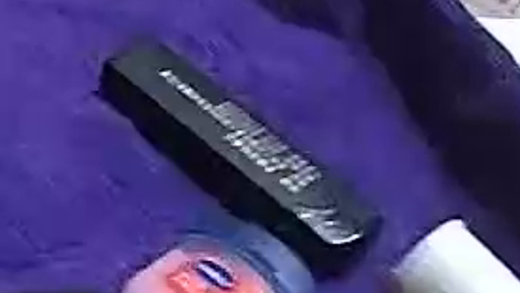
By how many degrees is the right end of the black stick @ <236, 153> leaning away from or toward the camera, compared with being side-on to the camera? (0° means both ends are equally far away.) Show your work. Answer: Ends: right <359, 255>; left <112, 53>
Axis, left to right (right, down, forward): (0.74, 0.59, -0.33)
Result: Toward by 21°.
